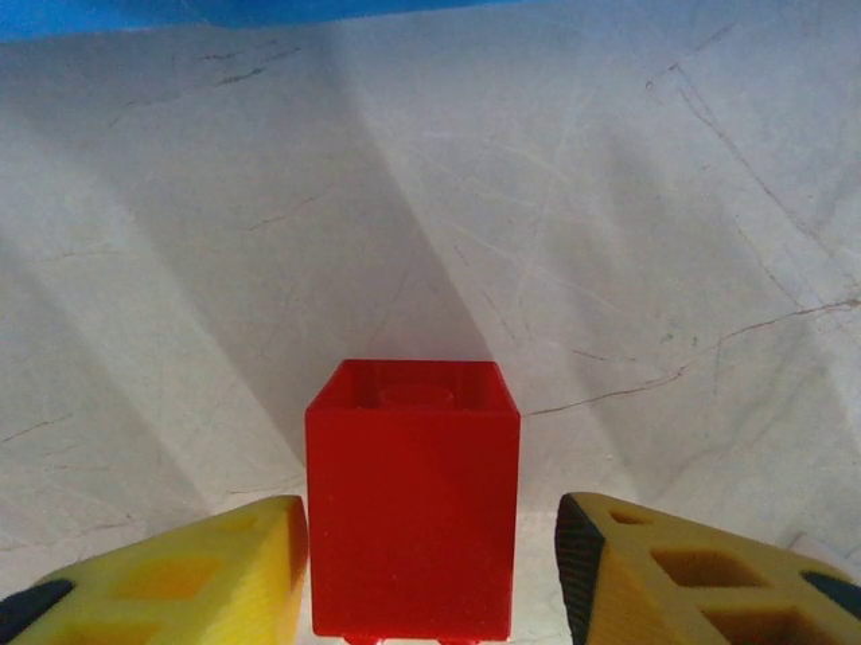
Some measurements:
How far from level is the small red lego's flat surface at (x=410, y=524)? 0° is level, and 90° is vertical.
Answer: 1°
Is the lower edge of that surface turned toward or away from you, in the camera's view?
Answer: Away
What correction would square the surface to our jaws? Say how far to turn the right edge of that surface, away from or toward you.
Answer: Turn it 1° away from me
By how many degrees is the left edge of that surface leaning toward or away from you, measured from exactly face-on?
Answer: 4° away
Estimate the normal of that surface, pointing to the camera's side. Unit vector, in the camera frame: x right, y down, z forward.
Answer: (-0.02, 0.15, -0.99)
